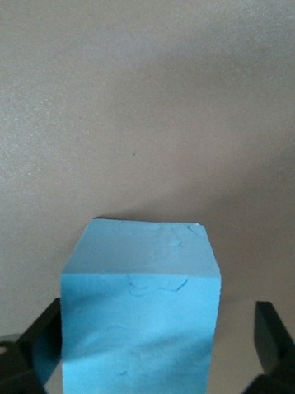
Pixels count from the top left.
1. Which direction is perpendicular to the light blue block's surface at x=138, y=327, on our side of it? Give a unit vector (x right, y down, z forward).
x=-0.05, y=0.22, z=-0.97
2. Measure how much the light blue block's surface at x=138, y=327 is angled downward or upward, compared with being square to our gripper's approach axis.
8 deg down
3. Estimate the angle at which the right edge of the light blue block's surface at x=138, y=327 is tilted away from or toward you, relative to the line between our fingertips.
3 deg away
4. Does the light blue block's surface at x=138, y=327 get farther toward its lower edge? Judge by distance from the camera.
yes
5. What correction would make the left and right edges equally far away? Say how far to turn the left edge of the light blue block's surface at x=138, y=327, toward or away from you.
turn it 4 deg toward me
